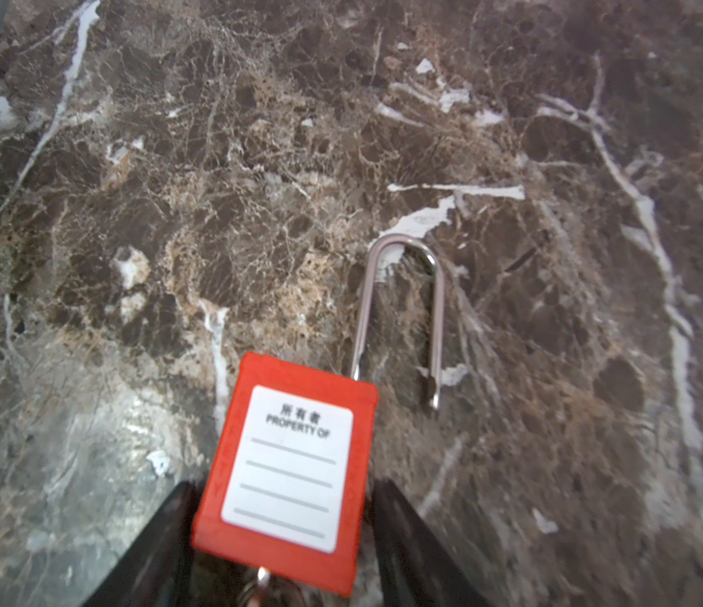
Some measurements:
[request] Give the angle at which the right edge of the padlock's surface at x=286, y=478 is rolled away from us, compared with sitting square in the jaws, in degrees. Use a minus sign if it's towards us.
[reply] 0
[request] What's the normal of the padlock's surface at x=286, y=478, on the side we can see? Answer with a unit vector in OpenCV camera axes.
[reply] x=0.19, y=-0.42, z=-0.89
